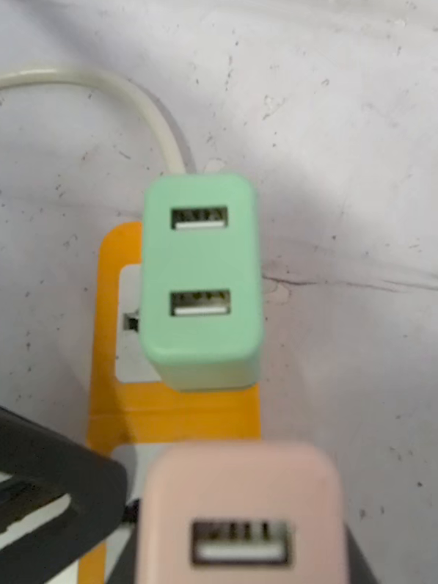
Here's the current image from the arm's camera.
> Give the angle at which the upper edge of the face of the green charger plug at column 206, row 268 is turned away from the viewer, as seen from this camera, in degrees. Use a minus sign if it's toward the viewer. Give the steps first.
Normal (right, down, forward): [-0.05, -0.31, -0.95]
Result: 21
